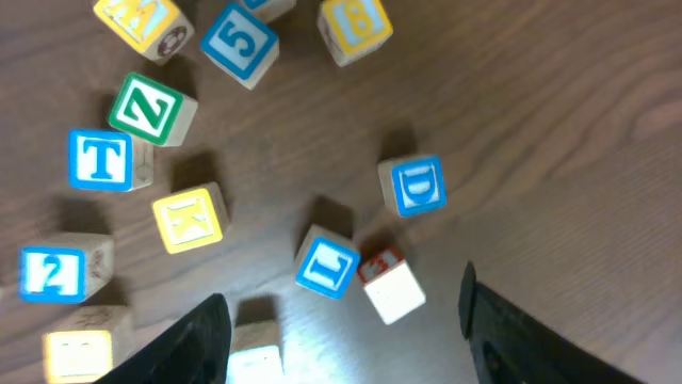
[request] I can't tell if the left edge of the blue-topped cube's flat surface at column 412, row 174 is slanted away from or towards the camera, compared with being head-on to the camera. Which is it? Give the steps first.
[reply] Normal (right, down, forward): x=0.13, y=0.13, z=-0.98
Result: Towards the camera
